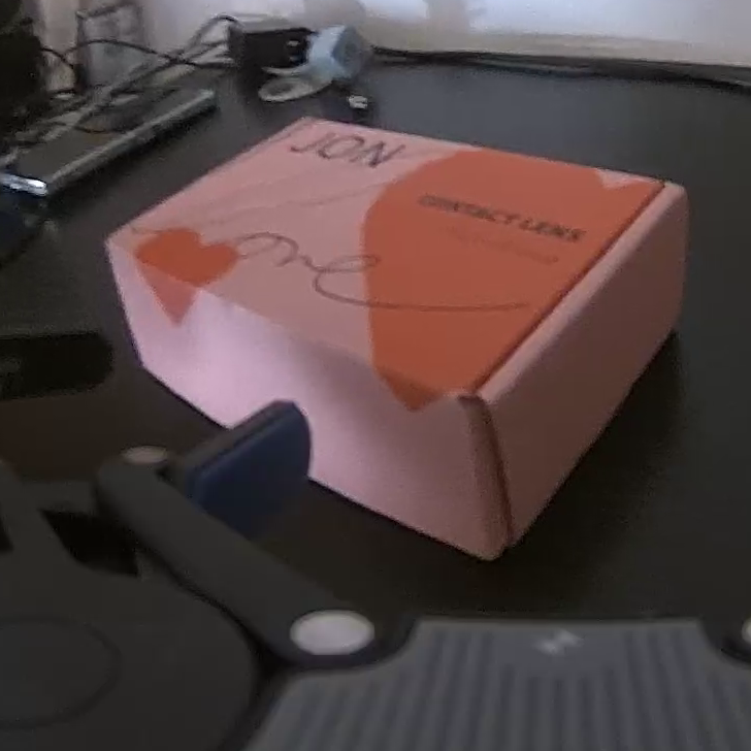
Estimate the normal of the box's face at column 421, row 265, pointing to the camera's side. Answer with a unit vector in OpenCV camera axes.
[-0.21, -0.73, -0.65]
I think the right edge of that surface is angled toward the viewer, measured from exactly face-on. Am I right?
yep
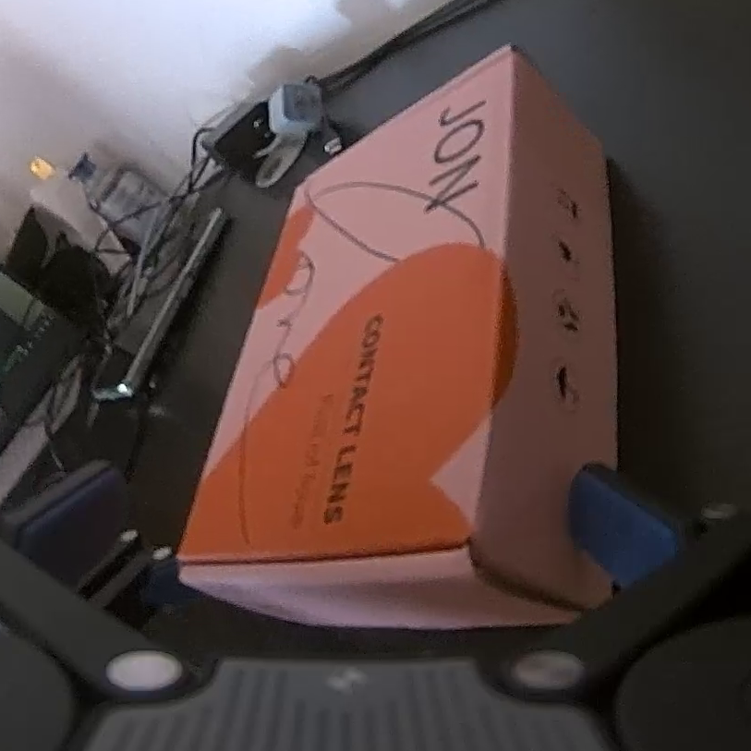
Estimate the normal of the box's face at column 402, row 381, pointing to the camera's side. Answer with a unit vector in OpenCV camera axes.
[-0.67, -0.45, -0.59]
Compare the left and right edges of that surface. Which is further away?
left
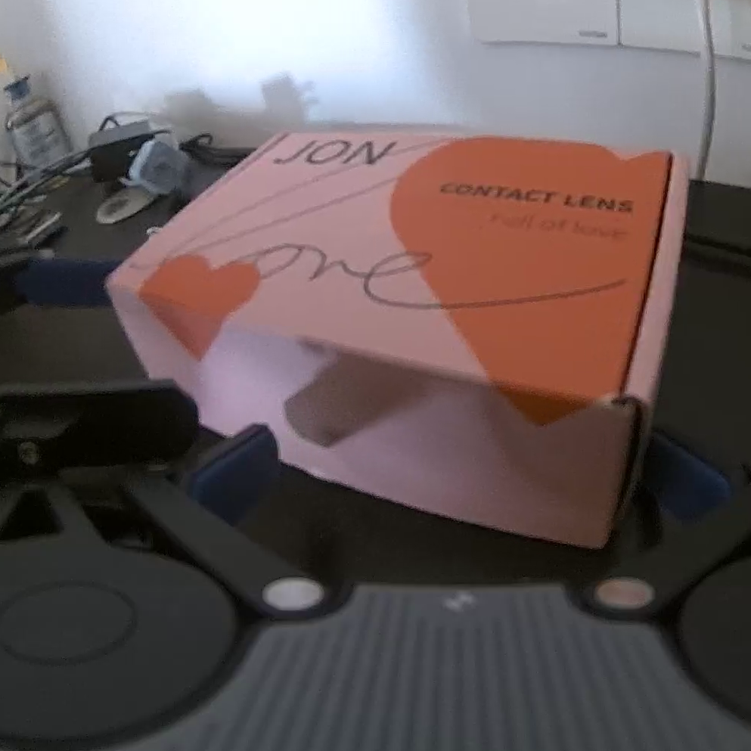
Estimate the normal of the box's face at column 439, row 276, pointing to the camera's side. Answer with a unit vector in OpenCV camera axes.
[-0.23, -0.66, -0.72]
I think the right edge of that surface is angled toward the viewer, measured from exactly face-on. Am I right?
yep
